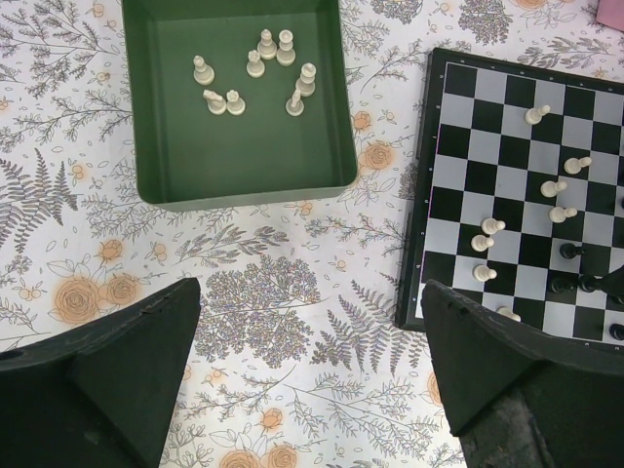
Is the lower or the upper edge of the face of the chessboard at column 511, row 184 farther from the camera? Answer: The upper edge.
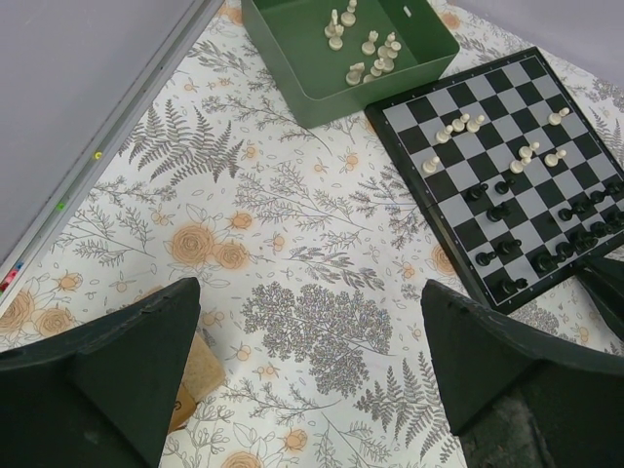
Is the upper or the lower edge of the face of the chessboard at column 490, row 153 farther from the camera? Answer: The upper edge.
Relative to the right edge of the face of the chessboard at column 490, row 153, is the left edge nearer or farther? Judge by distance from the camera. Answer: Nearer.
